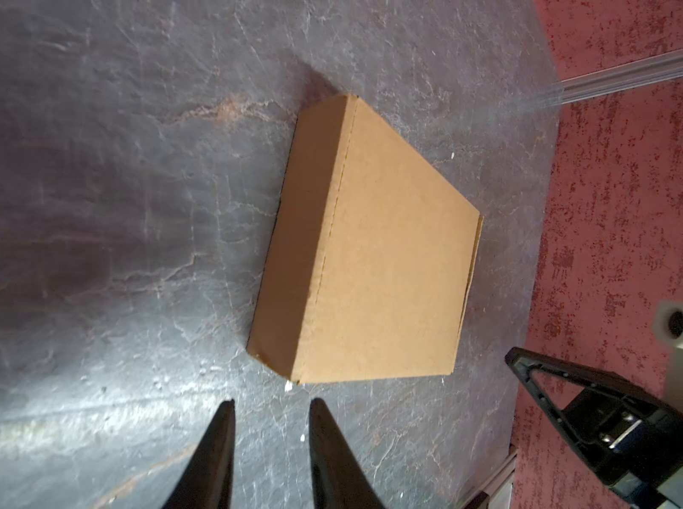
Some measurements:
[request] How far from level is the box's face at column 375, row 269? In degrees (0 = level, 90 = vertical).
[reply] 1 deg
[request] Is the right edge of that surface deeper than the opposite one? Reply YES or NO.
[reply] YES
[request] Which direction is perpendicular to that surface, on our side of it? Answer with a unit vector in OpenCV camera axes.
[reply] x=0.76, y=0.09, z=-0.64
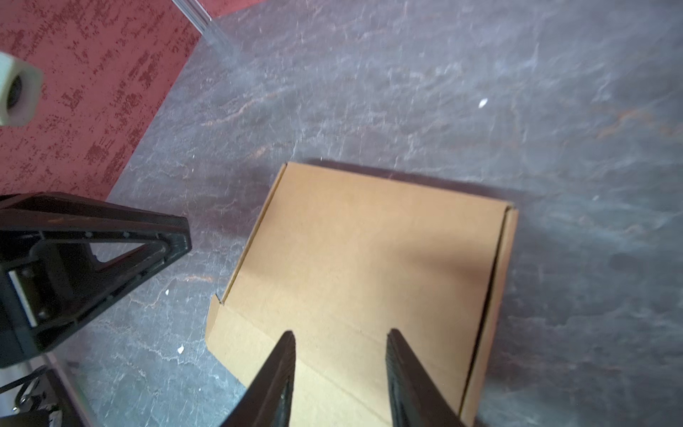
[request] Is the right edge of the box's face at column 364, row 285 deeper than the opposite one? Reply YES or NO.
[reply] NO
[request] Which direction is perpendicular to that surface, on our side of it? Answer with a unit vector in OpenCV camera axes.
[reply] x=-0.40, y=-0.35, z=-0.84
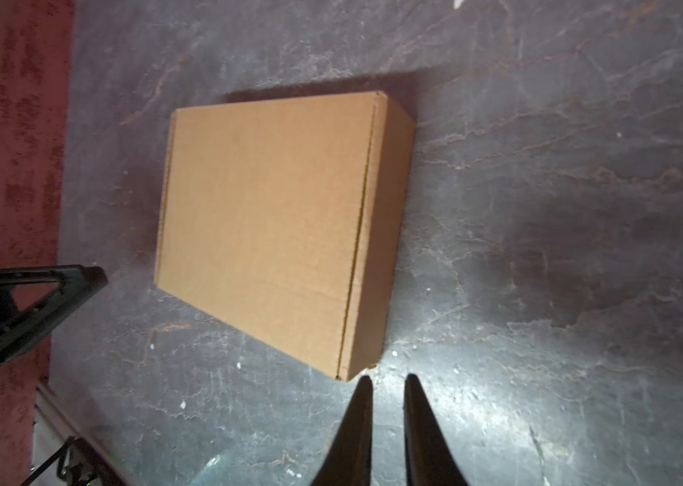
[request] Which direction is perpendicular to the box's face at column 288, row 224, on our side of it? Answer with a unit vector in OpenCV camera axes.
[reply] x=-0.59, y=-0.01, z=-0.81
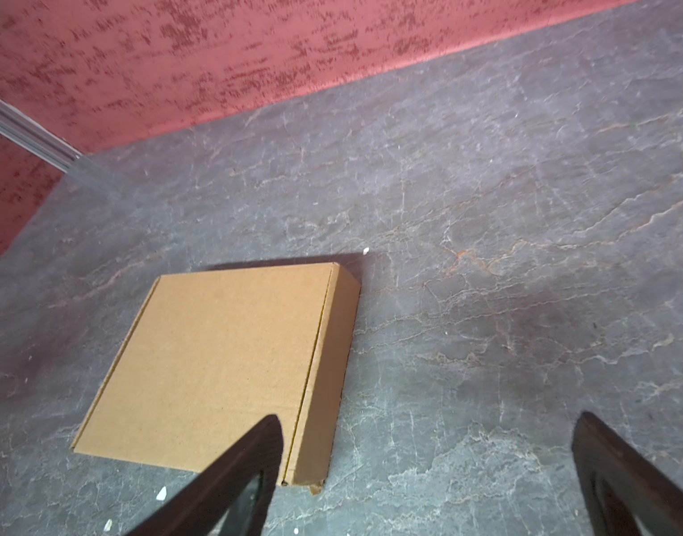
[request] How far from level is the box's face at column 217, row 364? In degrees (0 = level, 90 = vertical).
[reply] 1 deg
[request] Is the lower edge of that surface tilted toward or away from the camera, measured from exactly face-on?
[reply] Toward
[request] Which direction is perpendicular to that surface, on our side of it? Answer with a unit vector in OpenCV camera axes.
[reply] x=-0.47, y=-0.46, z=-0.75
